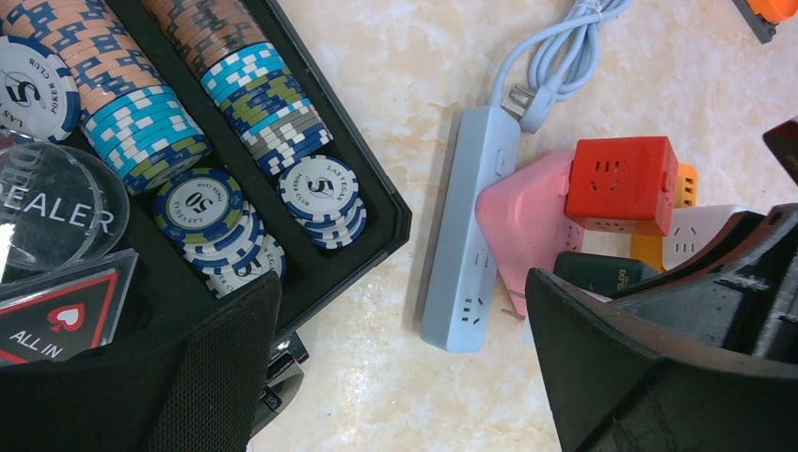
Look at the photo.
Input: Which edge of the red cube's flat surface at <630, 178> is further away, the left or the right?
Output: the left edge
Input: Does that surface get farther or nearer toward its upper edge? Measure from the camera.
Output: farther
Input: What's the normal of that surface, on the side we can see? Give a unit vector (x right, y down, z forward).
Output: (-0.65, -0.23, -0.72)
